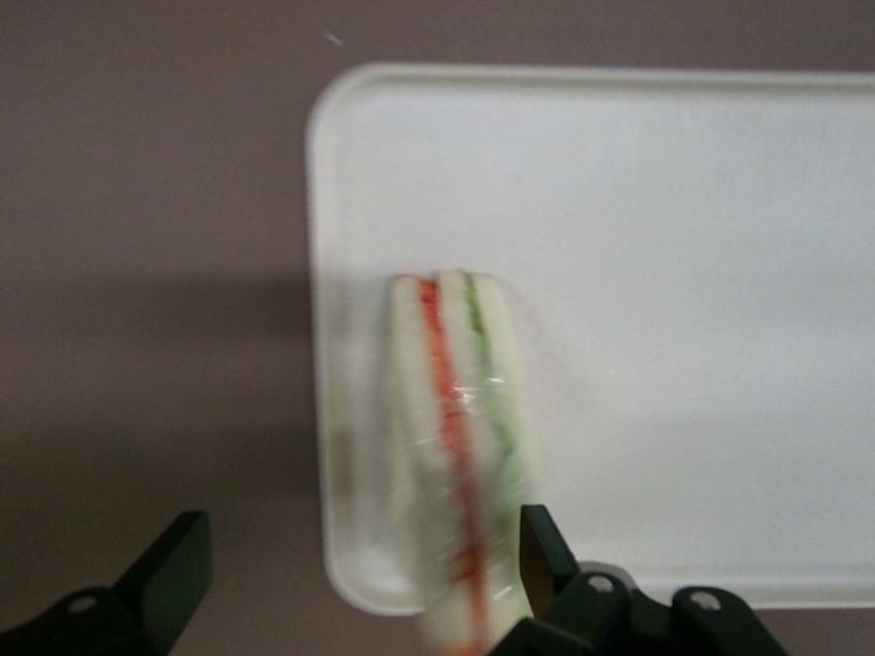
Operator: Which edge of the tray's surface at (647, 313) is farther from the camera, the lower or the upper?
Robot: The lower edge
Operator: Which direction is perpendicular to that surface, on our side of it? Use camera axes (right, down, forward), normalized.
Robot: [0.03, 0.20, -0.98]
